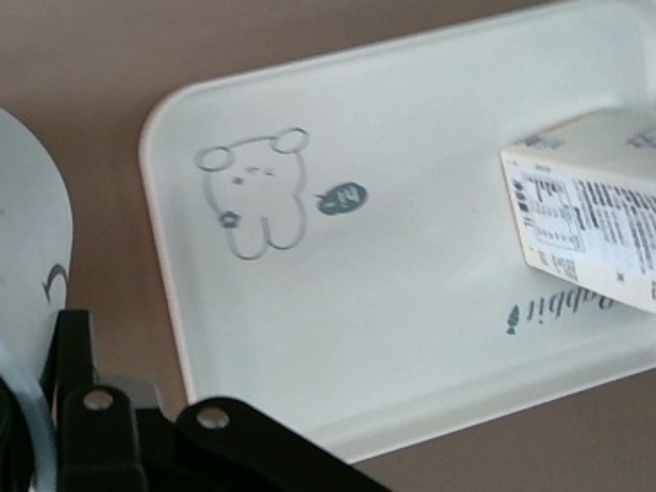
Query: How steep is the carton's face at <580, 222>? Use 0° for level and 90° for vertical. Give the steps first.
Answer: Normal (right, down, forward): x=-0.76, y=0.43, z=-0.48
Up: x=0.46, y=0.29, z=-0.84
Result: 80°.
